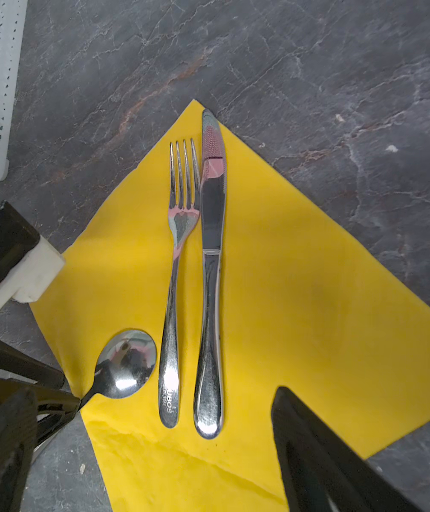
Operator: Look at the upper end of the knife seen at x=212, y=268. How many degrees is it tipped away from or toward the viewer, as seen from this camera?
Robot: Away by 8 degrees.
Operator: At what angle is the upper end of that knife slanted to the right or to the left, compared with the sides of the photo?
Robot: Right by 1 degree.
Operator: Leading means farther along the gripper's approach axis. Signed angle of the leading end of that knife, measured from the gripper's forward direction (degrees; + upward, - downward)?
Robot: 53
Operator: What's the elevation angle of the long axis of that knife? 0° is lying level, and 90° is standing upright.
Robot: 0 degrees.
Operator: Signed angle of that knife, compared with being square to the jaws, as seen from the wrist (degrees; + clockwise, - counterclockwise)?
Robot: 4
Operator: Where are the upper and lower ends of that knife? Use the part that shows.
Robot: x=215, y=109 and x=208, y=438
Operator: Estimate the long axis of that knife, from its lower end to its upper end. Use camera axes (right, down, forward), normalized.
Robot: (0.02, -0.99, 0.15)
